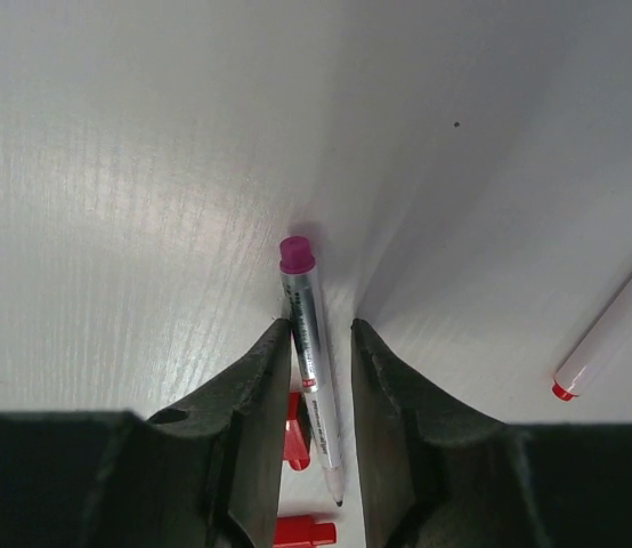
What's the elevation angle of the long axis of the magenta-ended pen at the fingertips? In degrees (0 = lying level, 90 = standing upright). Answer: 0 degrees
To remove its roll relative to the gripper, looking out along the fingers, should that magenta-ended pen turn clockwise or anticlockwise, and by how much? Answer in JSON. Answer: {"turn": "clockwise", "degrees": 7}
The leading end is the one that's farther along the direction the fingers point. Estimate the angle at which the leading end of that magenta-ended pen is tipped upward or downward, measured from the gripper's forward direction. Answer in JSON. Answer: {"direction": "up", "degrees": 71}
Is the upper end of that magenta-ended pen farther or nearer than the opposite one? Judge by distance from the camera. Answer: nearer
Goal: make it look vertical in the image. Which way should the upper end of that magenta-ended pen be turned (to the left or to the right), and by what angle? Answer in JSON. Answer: {"turn": "right", "degrees": 9}
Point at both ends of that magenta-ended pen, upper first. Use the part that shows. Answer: column 294, row 236 and column 337, row 505
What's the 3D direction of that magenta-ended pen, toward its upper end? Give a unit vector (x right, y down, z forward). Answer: [-0.12, -0.84, -0.53]
